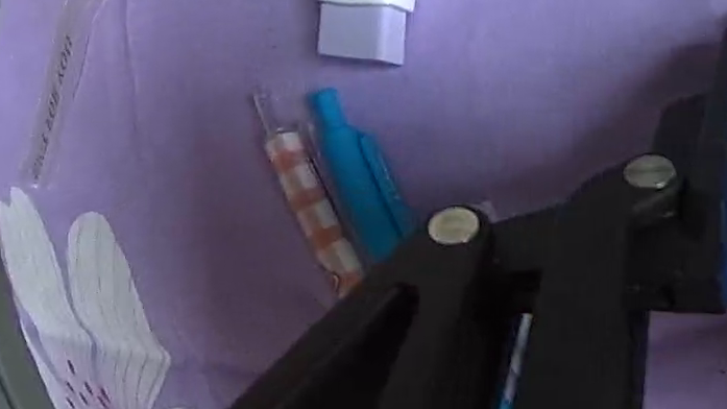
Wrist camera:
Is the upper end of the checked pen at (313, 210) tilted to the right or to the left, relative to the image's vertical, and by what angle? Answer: Left by 25°.
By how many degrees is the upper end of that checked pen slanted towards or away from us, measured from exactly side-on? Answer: Away by 10°.
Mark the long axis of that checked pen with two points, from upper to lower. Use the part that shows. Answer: (278, 127) and (355, 291)
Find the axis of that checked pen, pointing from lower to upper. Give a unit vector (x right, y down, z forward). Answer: [-0.42, -0.89, 0.16]
